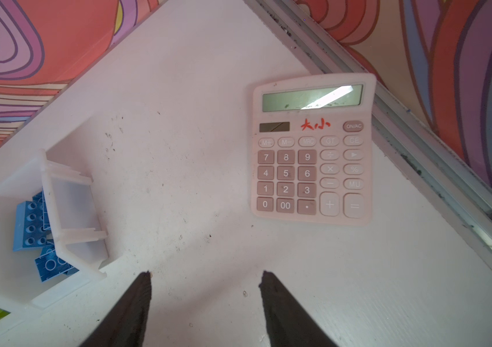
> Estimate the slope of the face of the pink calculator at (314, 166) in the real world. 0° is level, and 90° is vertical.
8°
